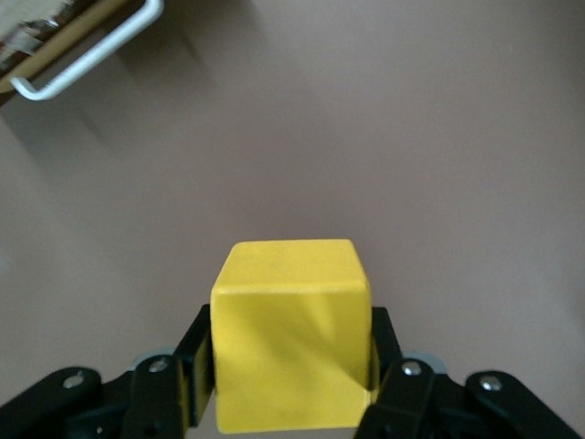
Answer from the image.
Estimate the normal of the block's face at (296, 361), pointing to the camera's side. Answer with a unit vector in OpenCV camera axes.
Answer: (-0.04, 0.21, -0.98)
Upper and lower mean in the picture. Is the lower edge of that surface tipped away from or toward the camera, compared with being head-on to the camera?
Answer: away
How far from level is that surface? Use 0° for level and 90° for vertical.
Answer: 6 degrees
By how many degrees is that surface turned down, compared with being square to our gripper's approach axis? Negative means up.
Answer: 0
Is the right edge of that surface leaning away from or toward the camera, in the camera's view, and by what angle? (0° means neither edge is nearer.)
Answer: 2 degrees toward
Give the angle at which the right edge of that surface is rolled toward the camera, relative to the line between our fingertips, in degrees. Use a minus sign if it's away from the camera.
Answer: -2
